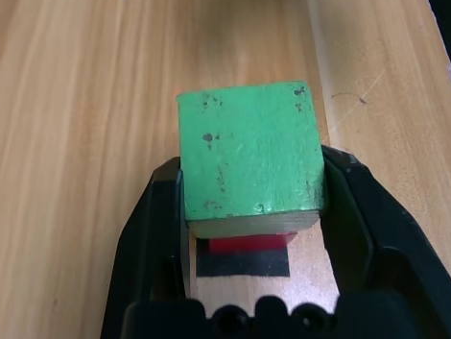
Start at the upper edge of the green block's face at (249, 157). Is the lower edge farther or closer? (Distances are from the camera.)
Closer

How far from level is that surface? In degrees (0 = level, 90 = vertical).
8°

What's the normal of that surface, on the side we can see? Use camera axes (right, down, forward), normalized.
[-0.03, -0.28, -0.96]

